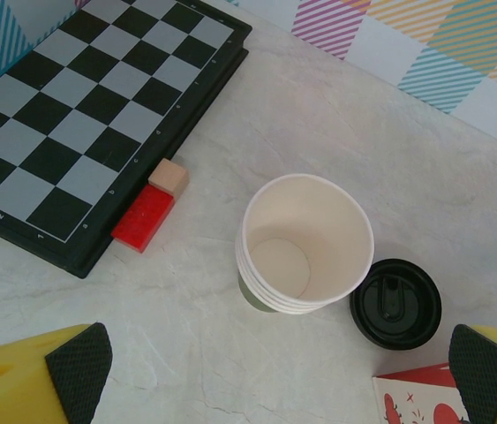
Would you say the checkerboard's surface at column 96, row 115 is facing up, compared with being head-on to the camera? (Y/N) Y
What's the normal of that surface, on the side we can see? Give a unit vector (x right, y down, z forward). x=0.12, y=-0.38, z=-0.92
